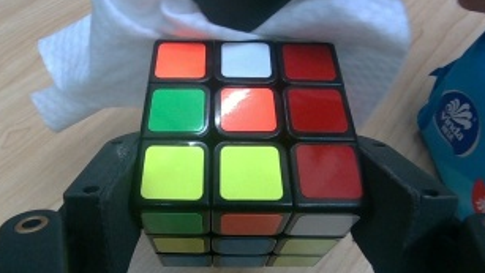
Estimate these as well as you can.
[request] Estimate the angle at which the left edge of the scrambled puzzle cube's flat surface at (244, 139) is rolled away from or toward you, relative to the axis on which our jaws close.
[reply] Toward me by 1 deg.
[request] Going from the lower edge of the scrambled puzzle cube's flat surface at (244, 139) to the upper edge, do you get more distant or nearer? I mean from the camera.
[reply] More distant.
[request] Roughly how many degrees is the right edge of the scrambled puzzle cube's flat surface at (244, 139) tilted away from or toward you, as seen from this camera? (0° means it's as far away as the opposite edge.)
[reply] Away from me by 6 deg.
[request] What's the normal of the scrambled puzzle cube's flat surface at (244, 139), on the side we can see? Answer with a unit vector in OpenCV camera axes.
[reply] x=0.09, y=-0.56, z=-0.82
